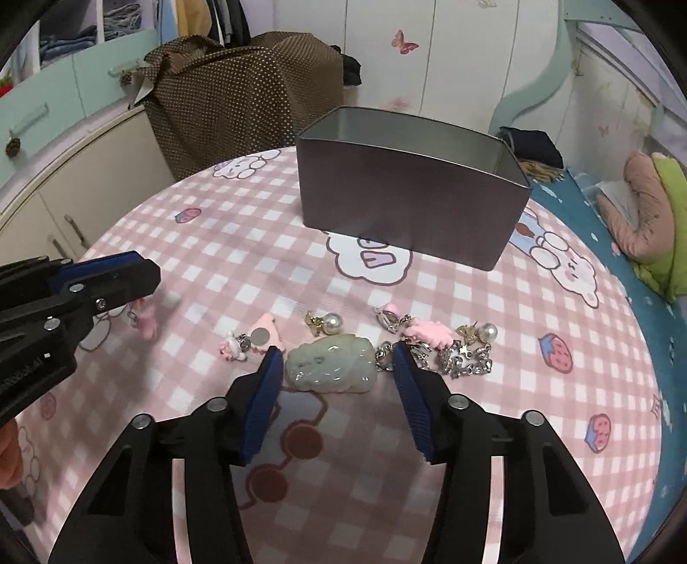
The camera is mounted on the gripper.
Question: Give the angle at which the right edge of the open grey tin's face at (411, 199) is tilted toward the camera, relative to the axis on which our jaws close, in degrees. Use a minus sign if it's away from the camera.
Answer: 18

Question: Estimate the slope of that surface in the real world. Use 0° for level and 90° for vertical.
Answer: 89°

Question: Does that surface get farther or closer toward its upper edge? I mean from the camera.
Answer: Closer

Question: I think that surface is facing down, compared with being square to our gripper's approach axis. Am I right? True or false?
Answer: True

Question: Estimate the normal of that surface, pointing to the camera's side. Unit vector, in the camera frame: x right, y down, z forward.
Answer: [-0.30, 0.74, -0.60]

